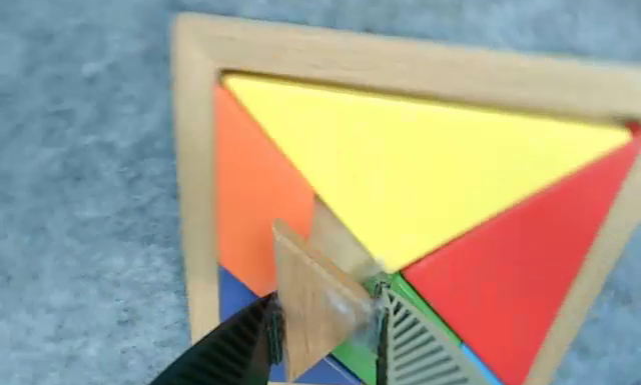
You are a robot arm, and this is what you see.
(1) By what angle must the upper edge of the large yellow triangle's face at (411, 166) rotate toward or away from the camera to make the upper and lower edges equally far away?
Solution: turn it 23° away from the camera
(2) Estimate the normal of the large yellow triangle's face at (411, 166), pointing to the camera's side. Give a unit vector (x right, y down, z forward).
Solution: [-0.02, 0.44, -0.90]
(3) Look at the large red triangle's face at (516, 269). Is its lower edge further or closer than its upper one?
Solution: further
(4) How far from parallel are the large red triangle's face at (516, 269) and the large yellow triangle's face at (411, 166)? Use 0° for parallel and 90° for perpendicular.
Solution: 2°
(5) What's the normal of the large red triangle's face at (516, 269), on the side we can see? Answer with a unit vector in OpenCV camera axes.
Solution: [0.00, 0.45, -0.89]
